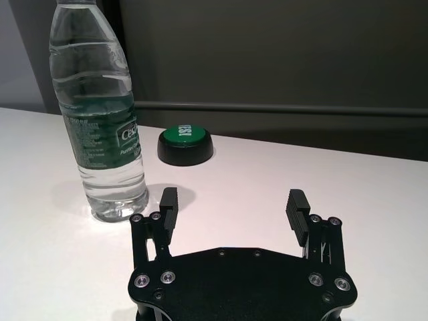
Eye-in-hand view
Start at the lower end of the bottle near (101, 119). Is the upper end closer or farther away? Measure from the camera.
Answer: closer
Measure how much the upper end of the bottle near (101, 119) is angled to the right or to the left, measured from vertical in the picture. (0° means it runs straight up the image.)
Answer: left by 13 deg
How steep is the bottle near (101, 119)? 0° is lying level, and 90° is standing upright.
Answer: 89 deg
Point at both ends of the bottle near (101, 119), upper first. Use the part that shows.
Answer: (74, 0) and (125, 219)
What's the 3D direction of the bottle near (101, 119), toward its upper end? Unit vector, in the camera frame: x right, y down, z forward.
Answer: [-0.01, -0.87, -0.50]
